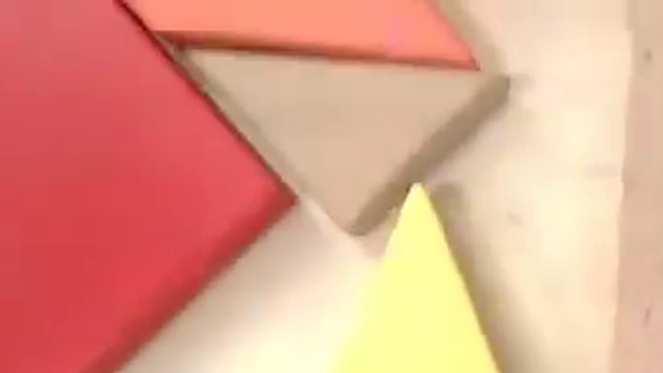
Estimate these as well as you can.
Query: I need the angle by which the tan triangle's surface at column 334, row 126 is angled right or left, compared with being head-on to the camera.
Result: Left by 19°.
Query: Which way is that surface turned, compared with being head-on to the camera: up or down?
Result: Up.
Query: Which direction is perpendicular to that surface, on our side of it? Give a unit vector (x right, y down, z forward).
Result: (-0.33, -0.17, -0.93)
